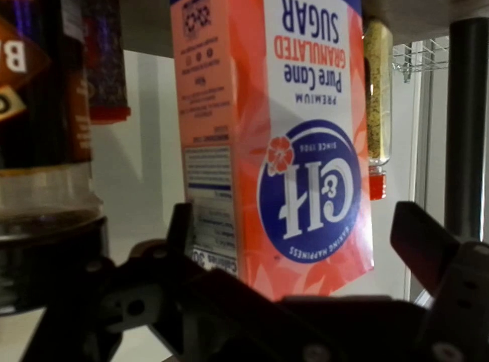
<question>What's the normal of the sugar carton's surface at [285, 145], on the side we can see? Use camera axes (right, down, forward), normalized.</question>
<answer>[0.66, 0.00, -0.75]</answer>
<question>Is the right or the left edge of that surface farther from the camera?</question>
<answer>right</answer>
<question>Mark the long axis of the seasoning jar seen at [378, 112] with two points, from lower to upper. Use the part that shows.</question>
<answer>[378, 200] and [379, 18]</answer>
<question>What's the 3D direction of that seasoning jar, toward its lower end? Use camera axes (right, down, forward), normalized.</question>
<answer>[0.06, 0.98, 0.17]</answer>
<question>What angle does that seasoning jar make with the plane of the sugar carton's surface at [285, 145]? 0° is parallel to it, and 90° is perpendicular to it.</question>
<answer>5 degrees</answer>
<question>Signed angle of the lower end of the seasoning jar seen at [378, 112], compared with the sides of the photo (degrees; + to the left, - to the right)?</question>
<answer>0</answer>
